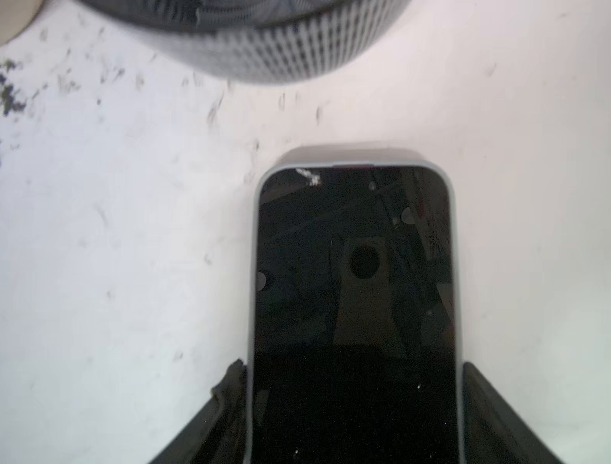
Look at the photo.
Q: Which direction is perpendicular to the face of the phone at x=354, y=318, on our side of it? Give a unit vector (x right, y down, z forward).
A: x=-0.19, y=-0.09, z=-0.98
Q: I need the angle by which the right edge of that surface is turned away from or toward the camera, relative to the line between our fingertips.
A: 1° toward
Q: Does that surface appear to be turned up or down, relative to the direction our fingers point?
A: Up
